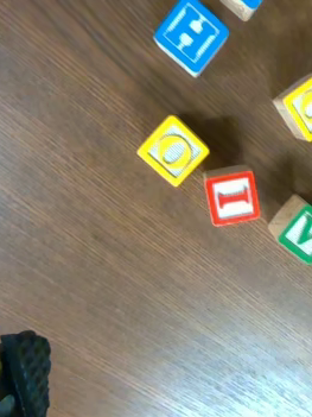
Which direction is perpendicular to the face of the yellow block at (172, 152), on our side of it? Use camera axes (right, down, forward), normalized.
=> x=-0.09, y=0.22, z=-0.97
